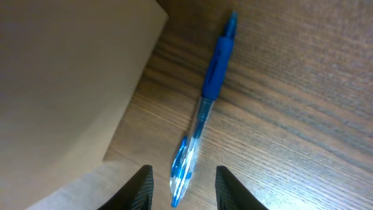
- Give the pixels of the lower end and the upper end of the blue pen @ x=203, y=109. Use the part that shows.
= x=170, y=206 and x=236, y=12
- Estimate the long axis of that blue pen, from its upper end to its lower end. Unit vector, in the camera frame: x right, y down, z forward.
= x=-0.30, y=0.93, z=0.23
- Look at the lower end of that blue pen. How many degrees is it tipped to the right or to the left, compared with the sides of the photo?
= 19 degrees left
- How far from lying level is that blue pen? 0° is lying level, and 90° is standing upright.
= 3 degrees
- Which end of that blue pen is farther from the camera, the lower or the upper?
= lower
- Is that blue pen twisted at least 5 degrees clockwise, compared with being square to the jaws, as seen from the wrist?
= yes
